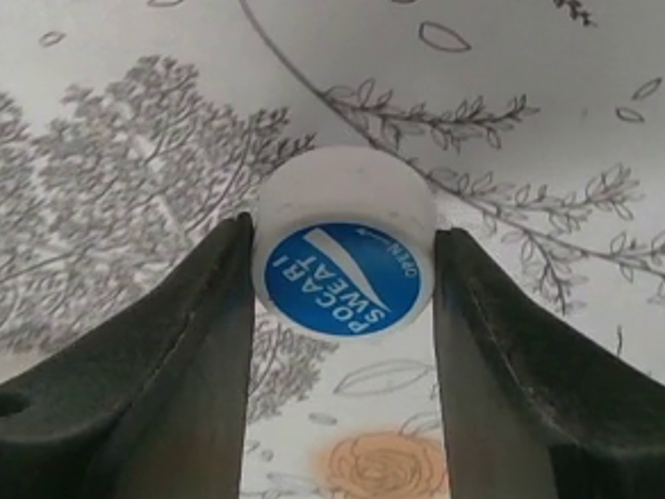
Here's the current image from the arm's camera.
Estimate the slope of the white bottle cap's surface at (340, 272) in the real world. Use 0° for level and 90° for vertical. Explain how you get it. Normal (right, down, forward): (-0.02, 0.61, -0.79)
Up: (-0.08, 0.66, -0.75)
Result: 5 degrees
